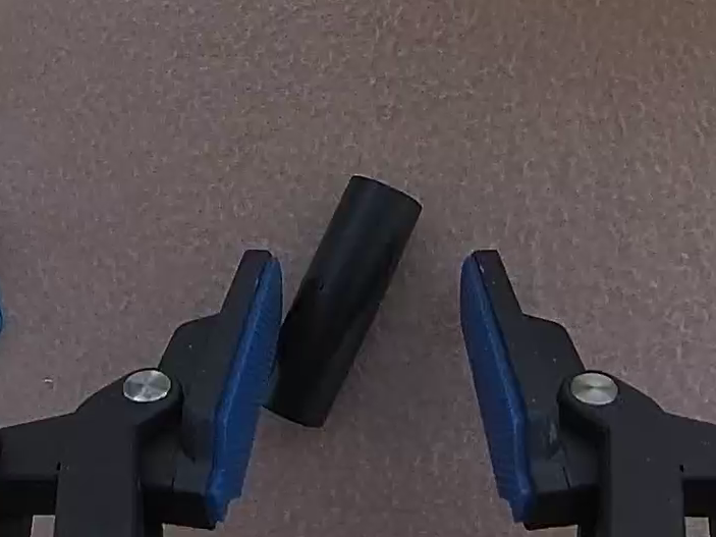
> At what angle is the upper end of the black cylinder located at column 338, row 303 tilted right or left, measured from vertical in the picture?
right by 23 degrees
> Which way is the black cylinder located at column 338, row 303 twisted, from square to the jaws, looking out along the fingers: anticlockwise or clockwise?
clockwise
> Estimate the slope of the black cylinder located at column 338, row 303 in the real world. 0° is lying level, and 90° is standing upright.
4 degrees
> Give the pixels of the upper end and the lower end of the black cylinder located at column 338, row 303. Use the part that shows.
column 387, row 184 and column 287, row 420
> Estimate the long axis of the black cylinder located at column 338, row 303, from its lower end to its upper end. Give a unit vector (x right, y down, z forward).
[0.38, -0.92, 0.01]
